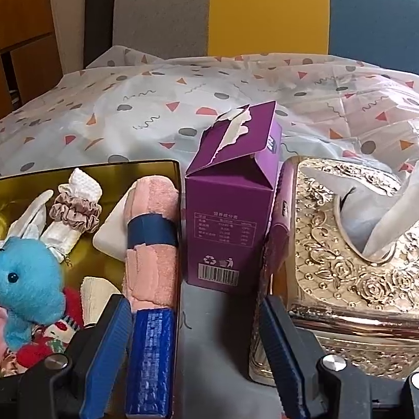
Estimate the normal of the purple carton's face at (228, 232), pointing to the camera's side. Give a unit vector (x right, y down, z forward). [-0.21, 0.61, -0.76]
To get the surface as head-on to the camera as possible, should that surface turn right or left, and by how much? Turn it right by 13°
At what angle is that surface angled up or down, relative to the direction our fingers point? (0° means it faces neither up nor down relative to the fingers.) Down by 26°
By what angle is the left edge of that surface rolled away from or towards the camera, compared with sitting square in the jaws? Away by 15°
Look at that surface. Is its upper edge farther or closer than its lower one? Closer
